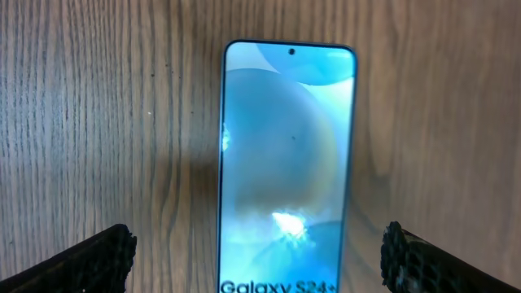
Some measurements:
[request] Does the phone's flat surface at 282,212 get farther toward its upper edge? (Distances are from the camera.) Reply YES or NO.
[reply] NO
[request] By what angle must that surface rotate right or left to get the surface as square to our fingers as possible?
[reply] Turn it 5° left.
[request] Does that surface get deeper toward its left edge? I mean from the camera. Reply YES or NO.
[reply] NO
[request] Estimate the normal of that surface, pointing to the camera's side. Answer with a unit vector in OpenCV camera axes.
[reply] x=0.08, y=0.09, z=-0.99
